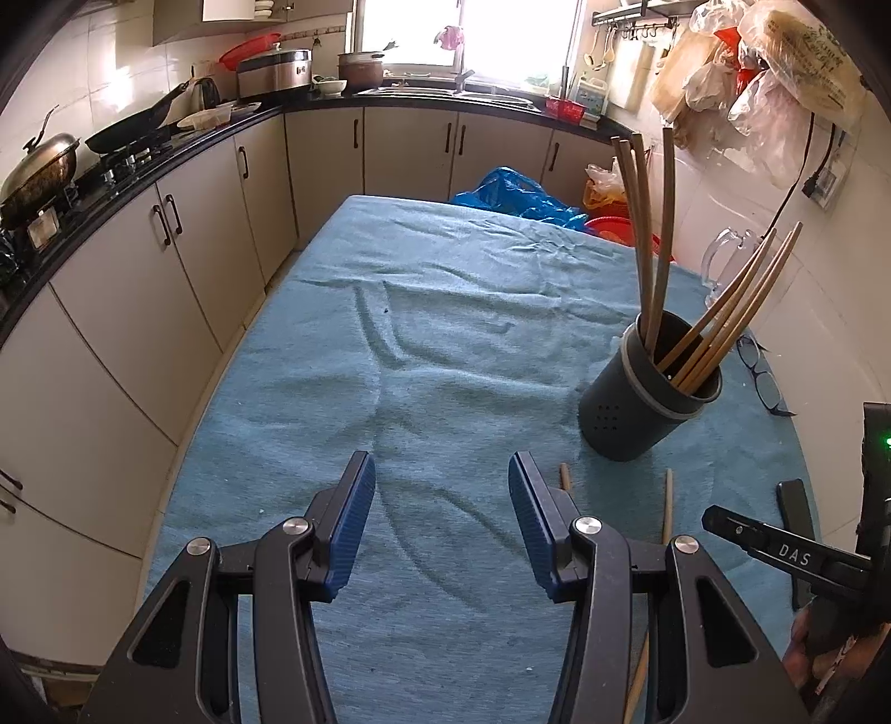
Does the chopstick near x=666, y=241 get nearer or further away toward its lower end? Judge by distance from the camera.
further away
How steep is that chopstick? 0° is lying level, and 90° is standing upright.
68 degrees
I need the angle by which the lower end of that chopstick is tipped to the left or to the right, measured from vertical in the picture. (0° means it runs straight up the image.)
to the left by 5 degrees
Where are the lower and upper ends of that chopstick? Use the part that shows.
x=648, y=355 and x=668, y=126
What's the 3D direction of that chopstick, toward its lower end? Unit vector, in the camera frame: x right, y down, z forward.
[0.25, 0.68, 0.68]
